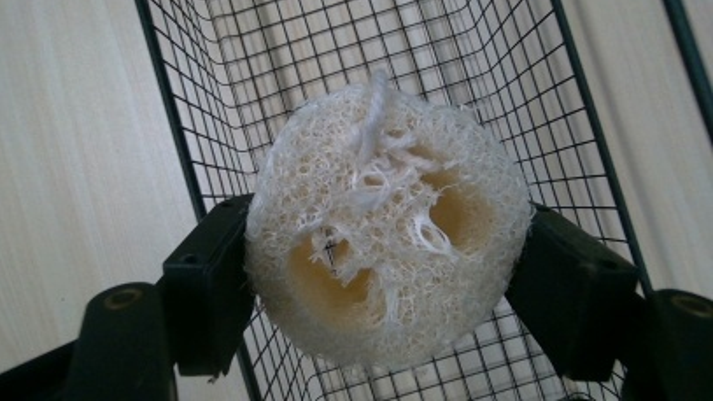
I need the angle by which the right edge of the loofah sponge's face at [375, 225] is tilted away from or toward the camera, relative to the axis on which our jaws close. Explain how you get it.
Normal (right, down, forward): (0.04, 0.21, -0.98)
Line between the fingertips: (1.00, 0.00, 0.05)
Result: 0°

